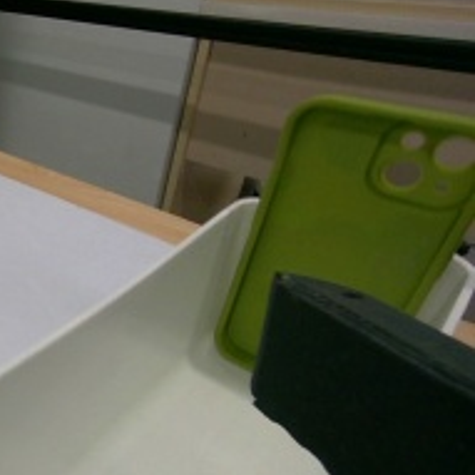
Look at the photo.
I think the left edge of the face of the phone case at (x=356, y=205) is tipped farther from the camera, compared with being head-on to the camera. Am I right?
yep
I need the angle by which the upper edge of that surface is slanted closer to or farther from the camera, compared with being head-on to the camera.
closer by 14 degrees
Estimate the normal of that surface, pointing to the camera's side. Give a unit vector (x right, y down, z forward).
x=-0.34, y=0.27, z=-0.90
